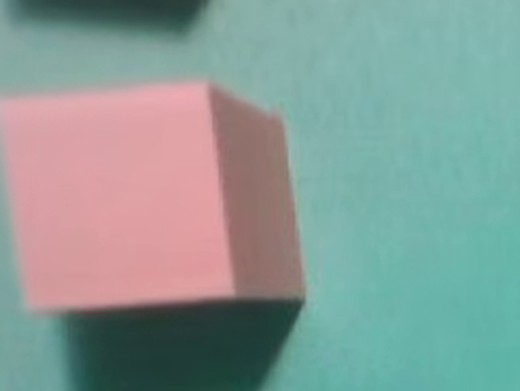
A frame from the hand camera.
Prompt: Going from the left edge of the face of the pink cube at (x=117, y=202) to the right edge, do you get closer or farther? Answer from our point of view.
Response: closer

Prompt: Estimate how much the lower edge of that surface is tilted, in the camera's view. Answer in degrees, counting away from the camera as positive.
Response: -2

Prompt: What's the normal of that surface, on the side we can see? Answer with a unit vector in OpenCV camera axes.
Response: (-0.33, -0.05, -0.94)

